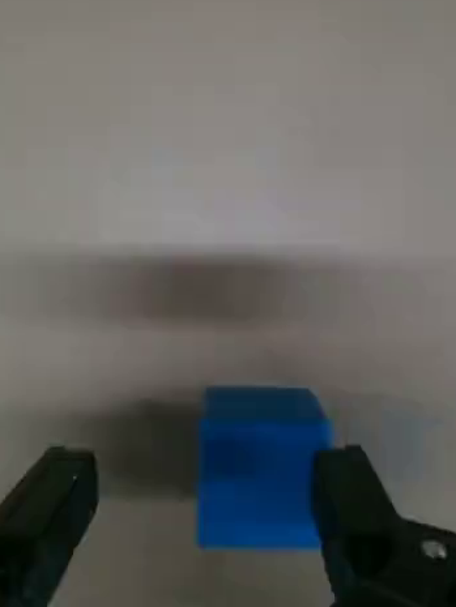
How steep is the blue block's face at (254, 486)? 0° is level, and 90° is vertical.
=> 3°
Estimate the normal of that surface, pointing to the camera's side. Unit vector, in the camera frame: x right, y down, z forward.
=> (0.00, 0.07, -1.00)
